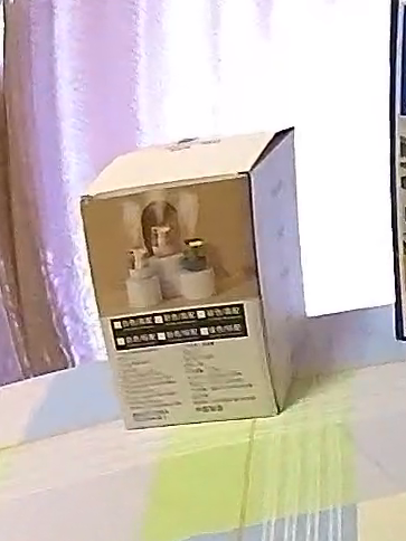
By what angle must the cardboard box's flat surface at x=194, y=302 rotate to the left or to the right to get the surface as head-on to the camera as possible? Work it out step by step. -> Normal (right, down, forward): x=-0.29, y=0.36, z=-0.89
Result: Turn it 19 degrees to the right.
